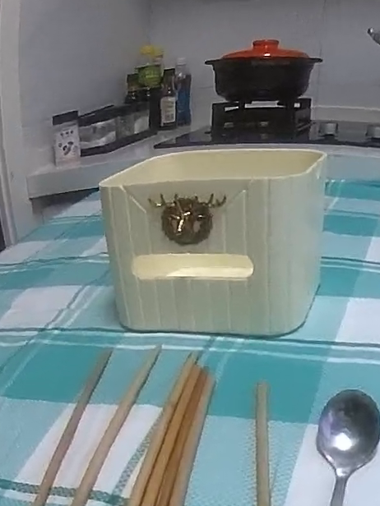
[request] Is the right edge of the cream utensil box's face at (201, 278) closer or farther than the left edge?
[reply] closer
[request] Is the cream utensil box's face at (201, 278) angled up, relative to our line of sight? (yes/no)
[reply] no
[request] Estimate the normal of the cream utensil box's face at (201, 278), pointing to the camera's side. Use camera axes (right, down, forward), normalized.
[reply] x=-0.36, y=0.36, z=-0.86
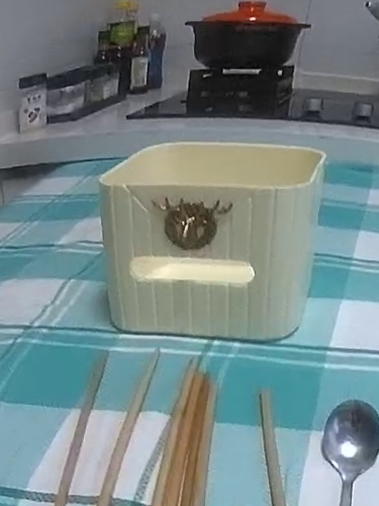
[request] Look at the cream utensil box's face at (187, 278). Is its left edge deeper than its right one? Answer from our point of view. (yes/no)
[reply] yes
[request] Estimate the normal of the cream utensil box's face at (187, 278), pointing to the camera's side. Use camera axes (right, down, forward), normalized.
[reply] x=-0.29, y=0.41, z=-0.87
